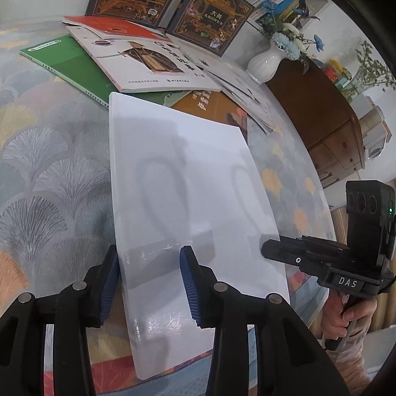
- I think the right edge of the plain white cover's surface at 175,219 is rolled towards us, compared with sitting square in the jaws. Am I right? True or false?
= false
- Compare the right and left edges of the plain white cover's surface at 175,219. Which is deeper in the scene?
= the right edge
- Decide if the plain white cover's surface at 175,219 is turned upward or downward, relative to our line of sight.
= upward
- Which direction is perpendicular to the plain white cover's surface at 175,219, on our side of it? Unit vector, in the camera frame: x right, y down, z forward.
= [0.58, -0.33, -0.74]
